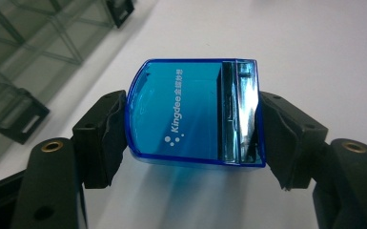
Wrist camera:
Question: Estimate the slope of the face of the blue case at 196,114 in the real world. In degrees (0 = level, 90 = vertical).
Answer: 12 degrees

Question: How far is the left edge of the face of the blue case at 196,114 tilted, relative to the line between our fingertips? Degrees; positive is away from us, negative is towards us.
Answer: 6

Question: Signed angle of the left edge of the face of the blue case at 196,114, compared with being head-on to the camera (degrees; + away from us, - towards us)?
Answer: 1

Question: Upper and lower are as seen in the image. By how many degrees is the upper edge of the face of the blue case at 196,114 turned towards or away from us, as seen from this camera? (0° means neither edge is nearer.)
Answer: away by 20 degrees

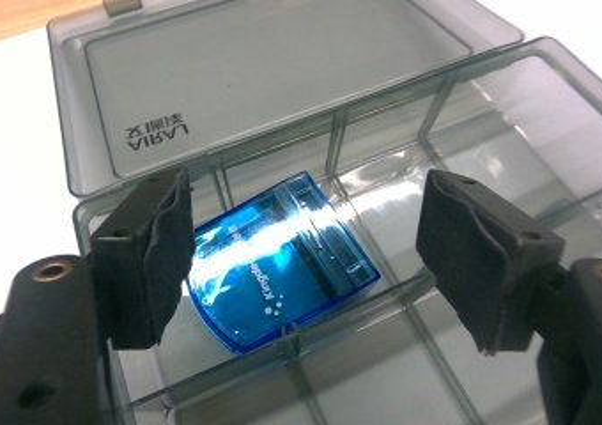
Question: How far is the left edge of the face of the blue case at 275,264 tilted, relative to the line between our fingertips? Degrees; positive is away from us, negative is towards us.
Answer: -1

